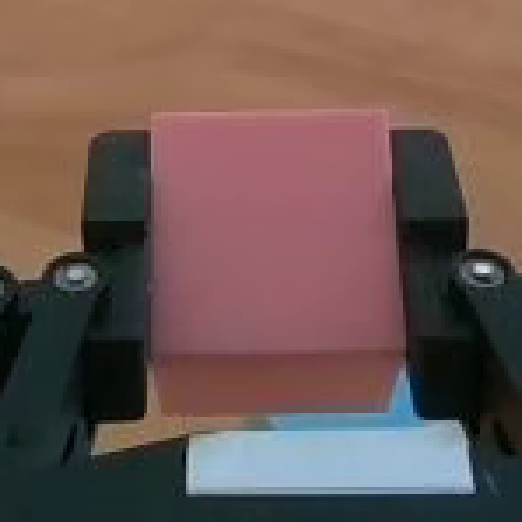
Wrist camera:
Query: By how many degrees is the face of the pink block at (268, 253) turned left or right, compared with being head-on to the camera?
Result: left by 1 degree
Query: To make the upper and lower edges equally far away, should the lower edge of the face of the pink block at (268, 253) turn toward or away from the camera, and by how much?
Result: turn it away from the camera by 21 degrees
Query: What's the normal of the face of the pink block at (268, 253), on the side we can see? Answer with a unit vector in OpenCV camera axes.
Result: (-0.02, -0.36, -0.93)
